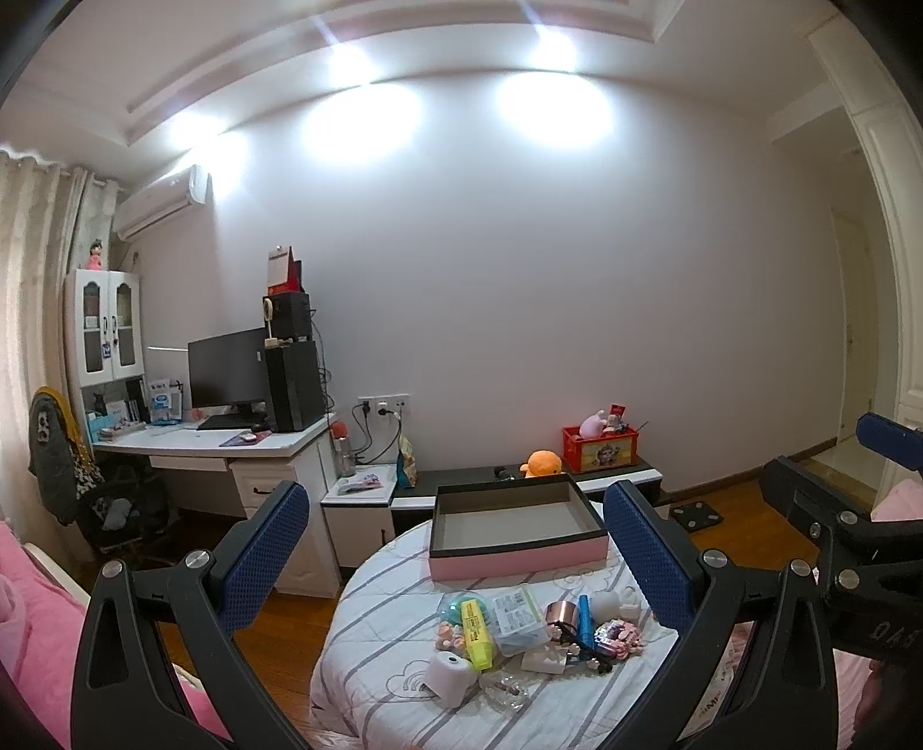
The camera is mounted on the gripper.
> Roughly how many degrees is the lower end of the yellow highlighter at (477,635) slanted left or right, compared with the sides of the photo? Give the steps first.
Ends: lower (485,670); upper (469,600)
Result: 13 degrees right
